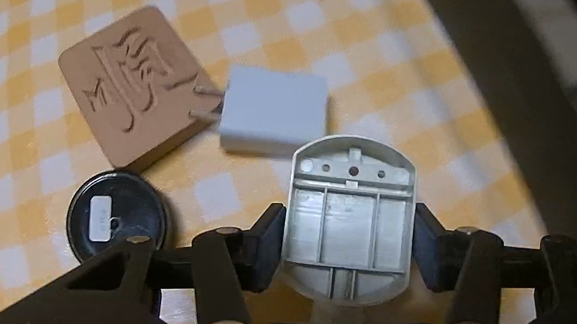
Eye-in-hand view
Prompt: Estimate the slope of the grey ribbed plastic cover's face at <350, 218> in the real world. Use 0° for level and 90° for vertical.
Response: 6 degrees

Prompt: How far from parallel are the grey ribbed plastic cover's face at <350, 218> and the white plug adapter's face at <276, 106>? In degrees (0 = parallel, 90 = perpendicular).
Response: 18 degrees

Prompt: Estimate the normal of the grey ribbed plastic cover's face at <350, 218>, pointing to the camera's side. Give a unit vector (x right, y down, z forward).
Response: x=-0.13, y=-0.22, z=-0.97

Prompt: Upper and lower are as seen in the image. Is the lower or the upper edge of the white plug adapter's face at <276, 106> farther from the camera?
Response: upper

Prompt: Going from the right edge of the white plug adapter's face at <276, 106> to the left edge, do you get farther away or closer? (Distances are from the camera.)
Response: closer

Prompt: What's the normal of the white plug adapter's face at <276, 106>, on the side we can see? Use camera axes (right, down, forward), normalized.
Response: x=0.16, y=-0.29, z=-0.94

